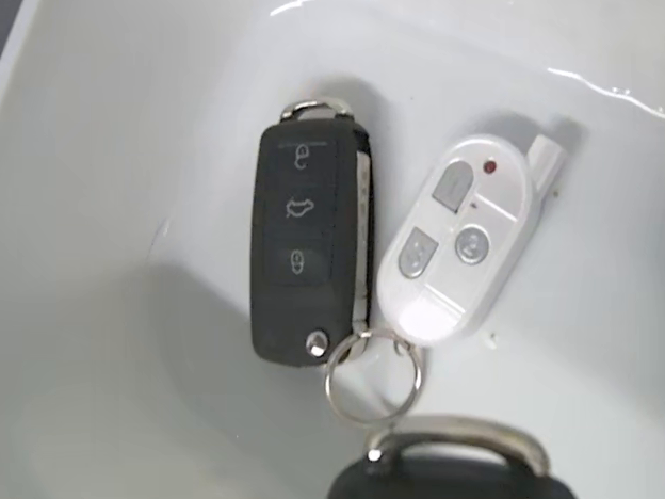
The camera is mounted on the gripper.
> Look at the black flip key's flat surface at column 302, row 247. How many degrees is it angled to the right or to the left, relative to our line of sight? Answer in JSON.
{"direction": "left", "degrees": 33}
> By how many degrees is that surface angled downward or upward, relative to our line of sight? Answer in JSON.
{"direction": "up", "degrees": 5}
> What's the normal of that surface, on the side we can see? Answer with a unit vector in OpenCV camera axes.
x=-0.51, y=-0.07, z=-0.86
